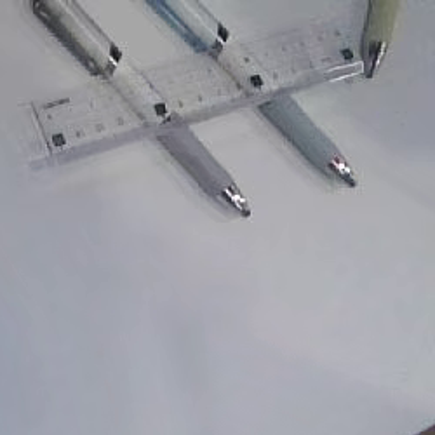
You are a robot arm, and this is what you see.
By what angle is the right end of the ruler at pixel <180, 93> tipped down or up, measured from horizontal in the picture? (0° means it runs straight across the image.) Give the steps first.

Ends: right <360, 39>; left <24, 142>
Result: up by 17°

